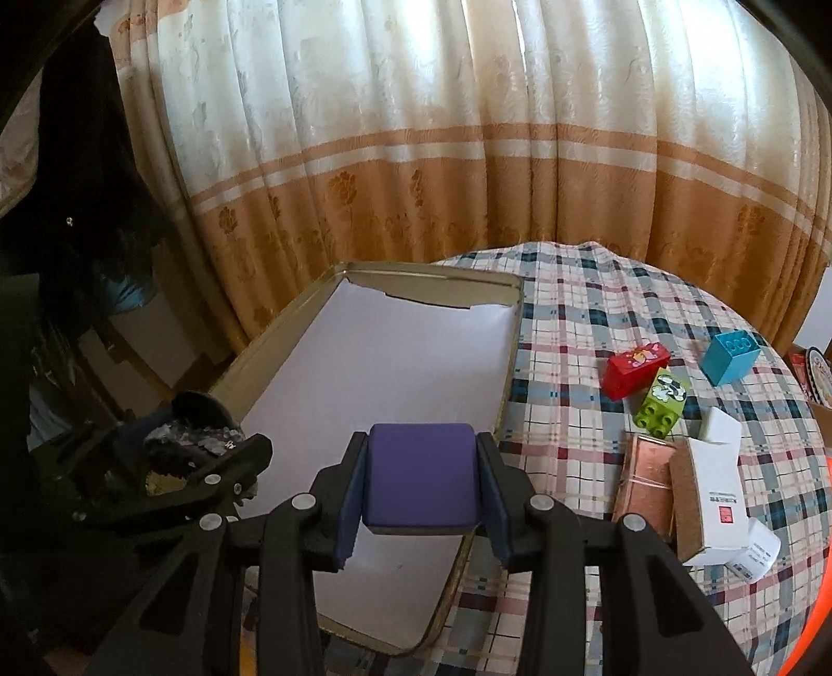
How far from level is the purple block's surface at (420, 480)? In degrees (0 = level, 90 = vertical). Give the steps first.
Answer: Normal (right, down, forward): x=0.00, y=-0.63, z=-0.77
Up: x=-0.13, y=-0.78, z=-0.62
Result: 14 deg
